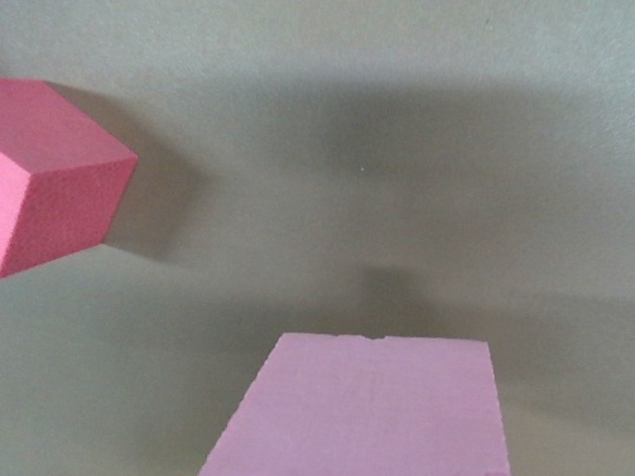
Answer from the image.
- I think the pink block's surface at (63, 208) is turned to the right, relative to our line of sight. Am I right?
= yep
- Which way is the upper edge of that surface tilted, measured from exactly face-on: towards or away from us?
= towards us
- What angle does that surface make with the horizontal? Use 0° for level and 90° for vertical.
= 89 degrees
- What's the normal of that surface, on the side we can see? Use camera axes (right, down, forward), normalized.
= x=0.78, y=0.61, z=-0.15
